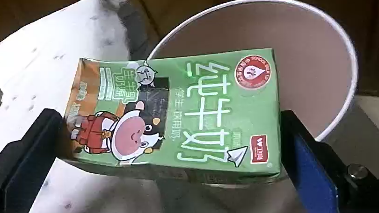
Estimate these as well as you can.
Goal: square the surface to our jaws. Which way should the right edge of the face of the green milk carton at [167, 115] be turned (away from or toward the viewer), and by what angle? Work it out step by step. Normal (right, down, forward): (-0.21, -0.39, -0.90)
Line between the fingertips: (1.00, -0.01, 0.09)
Result: Turn it away from the viewer by 16°
